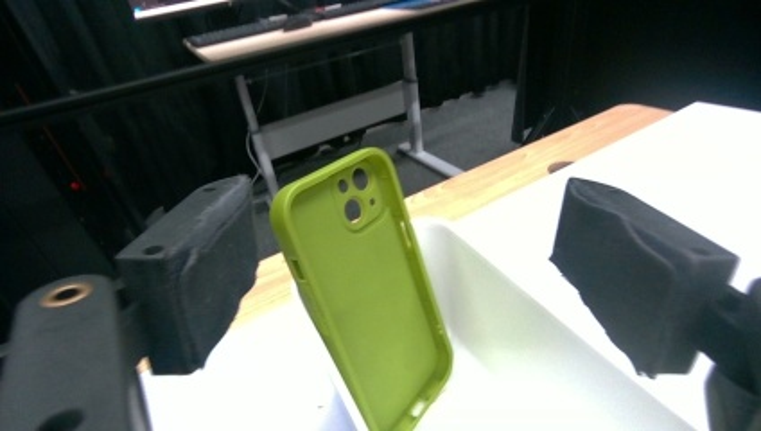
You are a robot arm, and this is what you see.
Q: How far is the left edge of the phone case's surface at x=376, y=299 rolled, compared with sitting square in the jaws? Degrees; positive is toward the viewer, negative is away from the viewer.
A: 45
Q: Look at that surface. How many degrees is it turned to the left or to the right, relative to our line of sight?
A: right by 45°
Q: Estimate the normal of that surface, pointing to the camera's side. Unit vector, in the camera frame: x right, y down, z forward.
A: (0.71, 0.00, -0.71)
